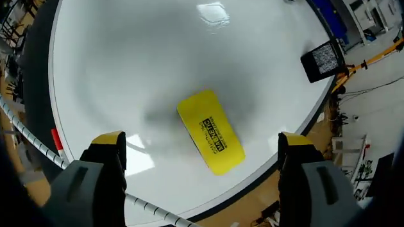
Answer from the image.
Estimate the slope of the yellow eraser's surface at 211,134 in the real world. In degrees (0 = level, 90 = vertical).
2 deg

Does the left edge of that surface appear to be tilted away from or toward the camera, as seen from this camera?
Toward the camera

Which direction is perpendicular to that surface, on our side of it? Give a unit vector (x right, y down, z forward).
[0.21, -0.03, -0.98]

